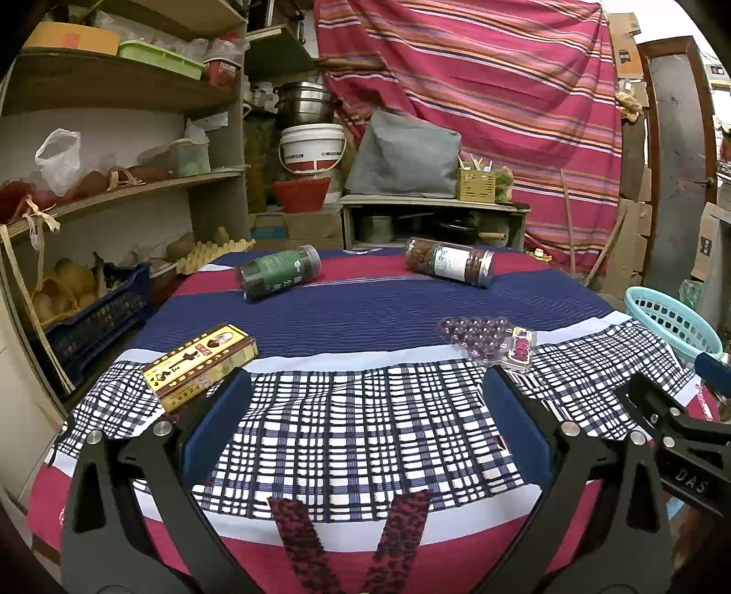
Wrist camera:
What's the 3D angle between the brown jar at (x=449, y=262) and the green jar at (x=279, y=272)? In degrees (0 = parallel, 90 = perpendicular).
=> 84°
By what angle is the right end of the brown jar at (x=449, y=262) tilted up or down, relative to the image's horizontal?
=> down by 14°
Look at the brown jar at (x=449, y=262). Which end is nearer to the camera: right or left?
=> right
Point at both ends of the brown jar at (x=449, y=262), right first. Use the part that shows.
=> (x=493, y=273) and (x=404, y=251)
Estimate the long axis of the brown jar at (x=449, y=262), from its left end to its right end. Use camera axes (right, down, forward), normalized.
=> (0.77, 0.28, -0.58)
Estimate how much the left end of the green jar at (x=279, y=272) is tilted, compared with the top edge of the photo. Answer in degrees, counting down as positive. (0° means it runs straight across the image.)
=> 19
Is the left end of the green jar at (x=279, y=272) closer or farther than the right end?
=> closer
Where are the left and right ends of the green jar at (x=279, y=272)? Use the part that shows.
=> (x=240, y=286) and (x=320, y=258)
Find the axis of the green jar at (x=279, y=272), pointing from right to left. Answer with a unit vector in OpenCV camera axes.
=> (-0.72, 0.34, -0.60)
